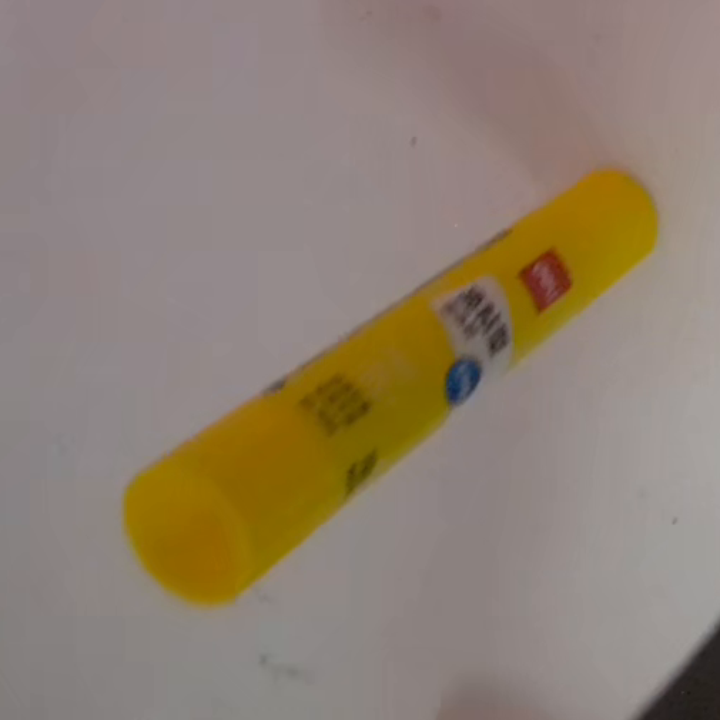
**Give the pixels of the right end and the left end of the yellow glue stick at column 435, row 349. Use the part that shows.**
column 647, row 188 and column 143, row 570

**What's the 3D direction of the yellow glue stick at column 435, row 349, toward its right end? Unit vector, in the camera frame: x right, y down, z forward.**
x=0.72, y=-0.51, z=0.48

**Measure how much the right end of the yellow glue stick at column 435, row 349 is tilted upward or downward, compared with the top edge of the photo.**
Upward by 37 degrees

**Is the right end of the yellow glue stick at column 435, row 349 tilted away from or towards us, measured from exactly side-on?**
Away from us

